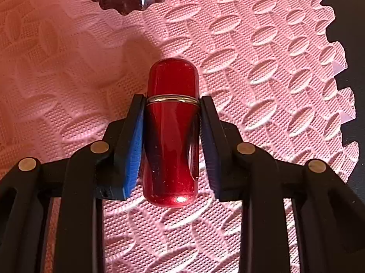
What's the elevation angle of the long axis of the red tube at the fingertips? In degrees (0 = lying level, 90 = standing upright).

4 degrees.

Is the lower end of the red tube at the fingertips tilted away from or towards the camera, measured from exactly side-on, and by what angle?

Towards the camera by 7 degrees.

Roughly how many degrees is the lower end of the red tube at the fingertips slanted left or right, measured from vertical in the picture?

Left by 2 degrees.

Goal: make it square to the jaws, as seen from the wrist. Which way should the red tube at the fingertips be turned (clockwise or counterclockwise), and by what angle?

Turn it counterclockwise by 3 degrees.

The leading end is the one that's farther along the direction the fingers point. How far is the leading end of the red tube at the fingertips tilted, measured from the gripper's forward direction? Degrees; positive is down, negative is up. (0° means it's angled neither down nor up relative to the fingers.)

-46

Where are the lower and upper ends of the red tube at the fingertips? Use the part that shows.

(169,207) and (175,58)

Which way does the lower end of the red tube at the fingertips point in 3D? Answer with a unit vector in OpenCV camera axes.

(-0.03, 0.99, -0.10)

